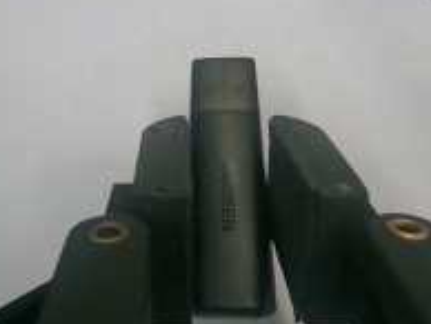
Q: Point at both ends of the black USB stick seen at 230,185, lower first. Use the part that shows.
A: 238,315 and 221,57
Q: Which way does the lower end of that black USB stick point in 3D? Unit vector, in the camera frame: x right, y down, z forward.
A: x=0.04, y=0.86, z=-0.51
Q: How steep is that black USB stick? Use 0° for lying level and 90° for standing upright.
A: 3 degrees.
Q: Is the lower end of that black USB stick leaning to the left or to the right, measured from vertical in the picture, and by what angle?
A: 4 degrees to the right.
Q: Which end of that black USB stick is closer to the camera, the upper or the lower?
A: The lower end.
